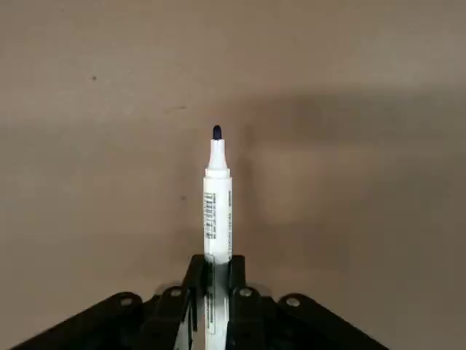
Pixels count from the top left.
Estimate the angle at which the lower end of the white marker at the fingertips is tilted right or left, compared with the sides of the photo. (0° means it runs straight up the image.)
0 degrees.
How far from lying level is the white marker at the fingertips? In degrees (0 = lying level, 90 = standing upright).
9 degrees.
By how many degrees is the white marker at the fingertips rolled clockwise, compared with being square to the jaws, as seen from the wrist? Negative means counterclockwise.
1
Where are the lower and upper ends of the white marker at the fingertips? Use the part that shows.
(217,349) and (219,125)
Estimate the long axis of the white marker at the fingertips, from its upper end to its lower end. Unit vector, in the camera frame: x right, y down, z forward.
[-0.01, 1.00, 0.06]
